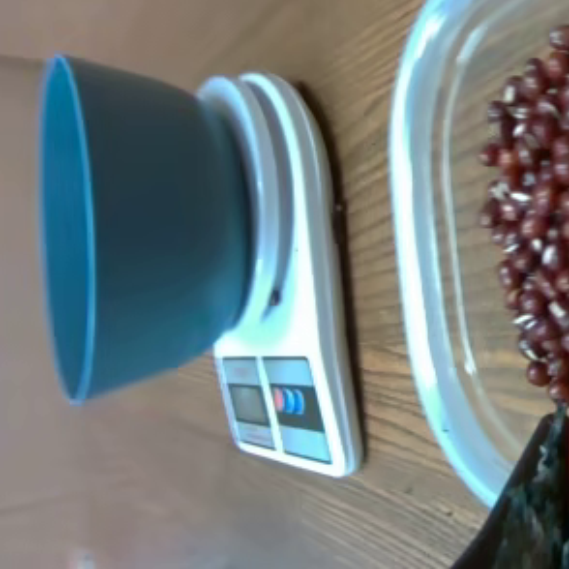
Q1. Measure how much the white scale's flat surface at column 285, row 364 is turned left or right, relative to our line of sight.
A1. 69° left

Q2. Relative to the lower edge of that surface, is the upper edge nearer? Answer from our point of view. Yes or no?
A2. yes

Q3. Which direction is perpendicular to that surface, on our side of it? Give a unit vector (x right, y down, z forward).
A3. [-0.92, 0.15, -0.36]

